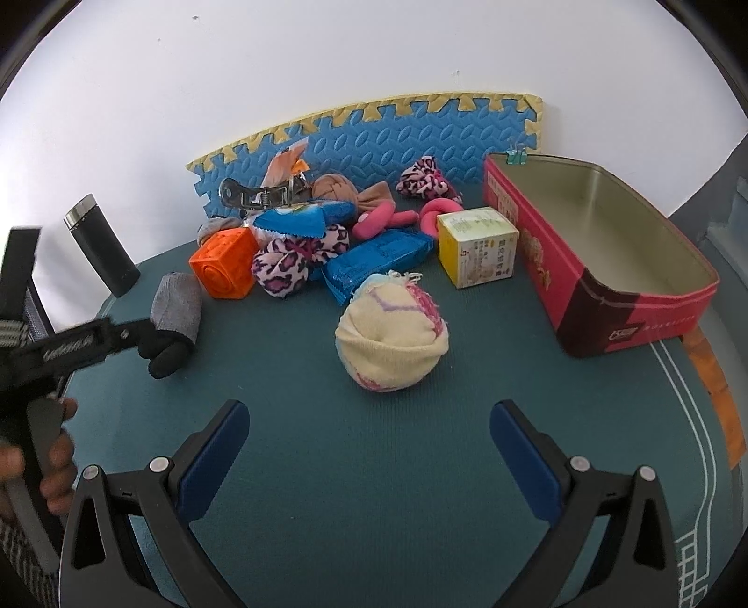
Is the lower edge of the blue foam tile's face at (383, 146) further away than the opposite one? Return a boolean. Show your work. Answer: Normal (right, down, forward): x=-0.02, y=0.64, z=-0.76
Result: True
